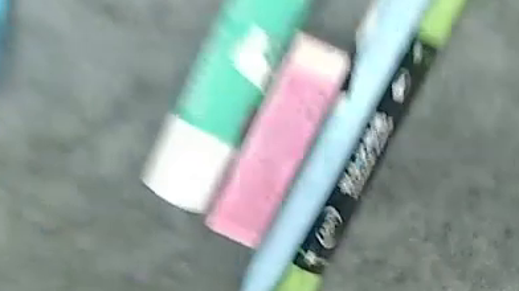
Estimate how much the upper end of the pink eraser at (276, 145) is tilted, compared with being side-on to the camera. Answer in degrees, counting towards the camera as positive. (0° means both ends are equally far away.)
3
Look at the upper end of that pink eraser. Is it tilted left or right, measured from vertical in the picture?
Right
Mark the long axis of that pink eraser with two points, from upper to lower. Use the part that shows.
(327, 43) and (229, 238)
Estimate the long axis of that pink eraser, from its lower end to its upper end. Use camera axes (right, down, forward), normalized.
[0.45, -0.89, -0.07]
